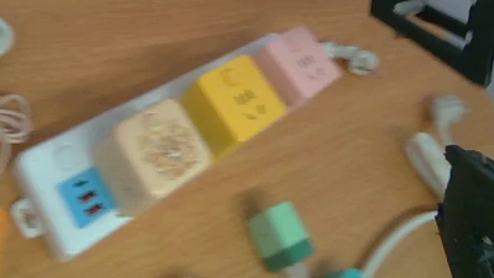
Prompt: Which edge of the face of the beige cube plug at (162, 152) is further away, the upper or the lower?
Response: upper

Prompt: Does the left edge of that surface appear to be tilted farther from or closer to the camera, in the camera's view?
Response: closer

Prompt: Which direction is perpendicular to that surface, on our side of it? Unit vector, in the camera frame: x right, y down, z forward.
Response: (0.50, -0.34, -0.79)

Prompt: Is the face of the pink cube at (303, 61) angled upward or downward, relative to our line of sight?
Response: up

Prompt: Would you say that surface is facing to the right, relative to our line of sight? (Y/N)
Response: Y

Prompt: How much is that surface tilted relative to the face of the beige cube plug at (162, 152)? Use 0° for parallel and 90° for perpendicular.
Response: 3 degrees

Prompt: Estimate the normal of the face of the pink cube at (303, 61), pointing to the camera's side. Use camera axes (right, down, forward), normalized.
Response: (0.51, -0.38, -0.77)

